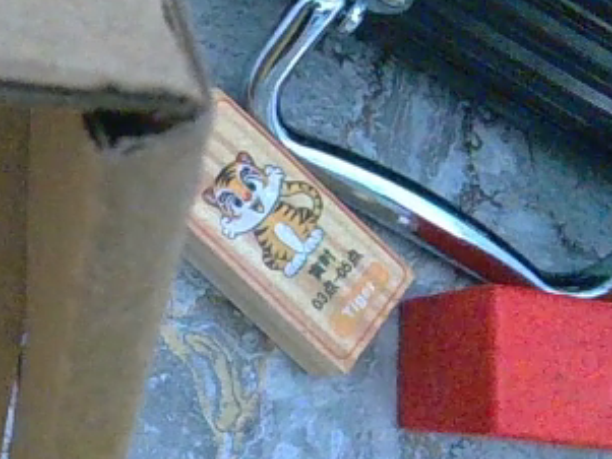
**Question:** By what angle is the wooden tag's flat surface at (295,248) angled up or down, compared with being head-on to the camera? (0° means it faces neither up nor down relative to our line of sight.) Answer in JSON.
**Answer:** {"direction": "up", "degrees": 11}

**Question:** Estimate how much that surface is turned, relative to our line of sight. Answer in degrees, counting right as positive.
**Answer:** 29

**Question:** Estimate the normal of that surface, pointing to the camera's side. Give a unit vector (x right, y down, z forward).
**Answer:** (0.49, -0.19, -0.85)

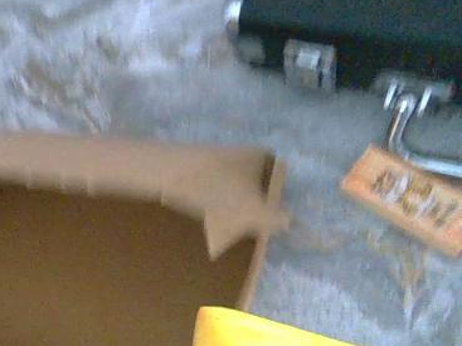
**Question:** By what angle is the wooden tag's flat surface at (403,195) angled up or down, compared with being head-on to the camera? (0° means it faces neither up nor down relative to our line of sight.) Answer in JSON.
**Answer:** {"direction": "up", "degrees": 14}

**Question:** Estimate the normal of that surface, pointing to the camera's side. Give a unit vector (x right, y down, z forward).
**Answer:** (-0.18, -0.28, -0.94)

